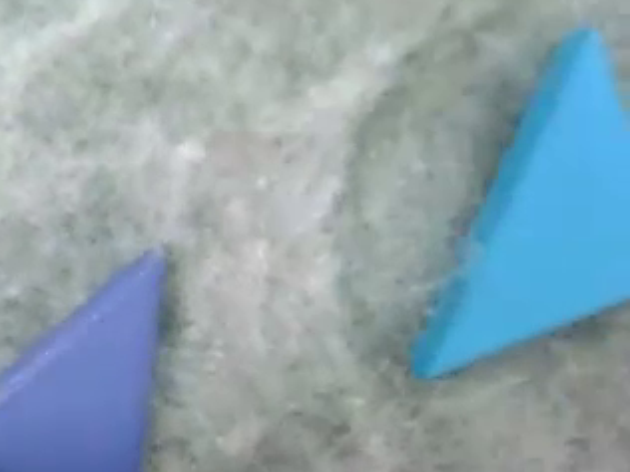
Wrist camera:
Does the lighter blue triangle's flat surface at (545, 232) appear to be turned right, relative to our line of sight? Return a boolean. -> True
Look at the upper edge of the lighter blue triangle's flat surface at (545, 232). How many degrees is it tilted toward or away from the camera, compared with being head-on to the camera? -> 7 degrees toward the camera.
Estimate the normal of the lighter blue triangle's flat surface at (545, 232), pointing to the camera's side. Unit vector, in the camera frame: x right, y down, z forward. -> (0.28, 0.10, -0.96)
